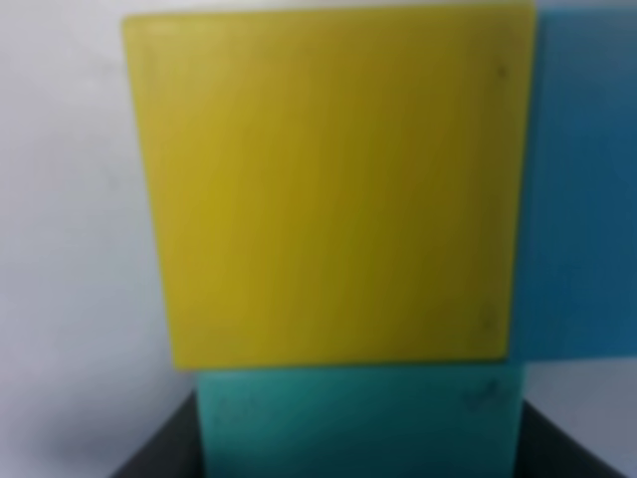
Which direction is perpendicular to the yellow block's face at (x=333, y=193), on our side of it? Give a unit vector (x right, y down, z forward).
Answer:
[0.04, 0.33, -0.94]
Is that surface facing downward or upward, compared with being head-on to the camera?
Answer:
Downward.
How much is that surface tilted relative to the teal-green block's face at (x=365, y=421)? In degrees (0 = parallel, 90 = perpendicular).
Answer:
1 degree.
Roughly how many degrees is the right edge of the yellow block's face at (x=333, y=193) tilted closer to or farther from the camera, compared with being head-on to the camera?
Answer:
Farther from the camera by 4 degrees.
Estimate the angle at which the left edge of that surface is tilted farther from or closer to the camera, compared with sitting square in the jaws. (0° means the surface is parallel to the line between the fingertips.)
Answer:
Closer to the camera by 2 degrees.
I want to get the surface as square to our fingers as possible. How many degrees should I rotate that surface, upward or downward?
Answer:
Turn it downward by 3 degrees.
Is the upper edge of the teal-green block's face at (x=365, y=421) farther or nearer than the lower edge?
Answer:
Nearer.
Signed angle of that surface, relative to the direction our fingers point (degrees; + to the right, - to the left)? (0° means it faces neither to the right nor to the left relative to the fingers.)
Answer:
1
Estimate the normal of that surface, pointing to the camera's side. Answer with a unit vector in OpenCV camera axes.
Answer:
[0.02, 0.33, -0.94]
